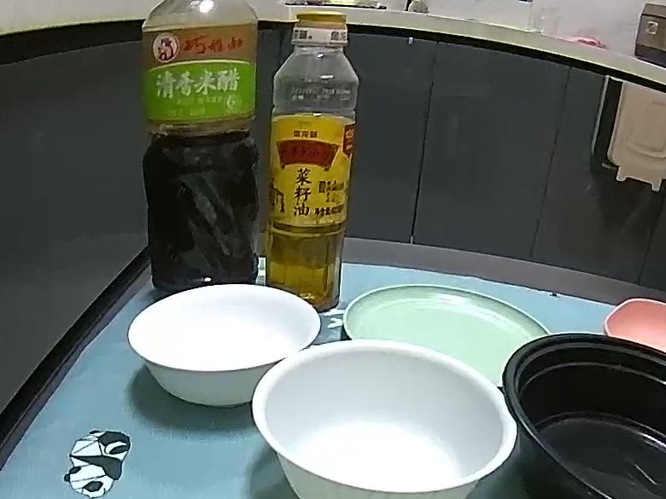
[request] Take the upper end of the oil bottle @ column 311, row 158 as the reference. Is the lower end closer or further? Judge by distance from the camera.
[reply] Further
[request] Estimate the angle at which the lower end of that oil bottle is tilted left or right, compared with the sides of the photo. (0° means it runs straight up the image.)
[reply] Left by 4°
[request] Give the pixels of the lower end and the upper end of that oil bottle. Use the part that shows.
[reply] column 302, row 308 and column 322, row 11
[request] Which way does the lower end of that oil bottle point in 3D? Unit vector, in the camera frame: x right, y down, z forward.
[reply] [-0.06, 0.95, 0.30]
